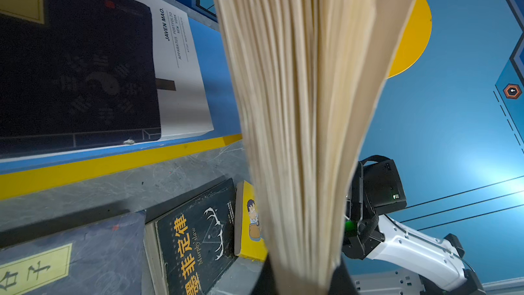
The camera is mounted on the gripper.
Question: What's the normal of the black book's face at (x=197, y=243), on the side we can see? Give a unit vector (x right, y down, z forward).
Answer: (0.87, -0.24, -0.44)

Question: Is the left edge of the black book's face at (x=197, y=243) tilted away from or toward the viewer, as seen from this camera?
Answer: Toward

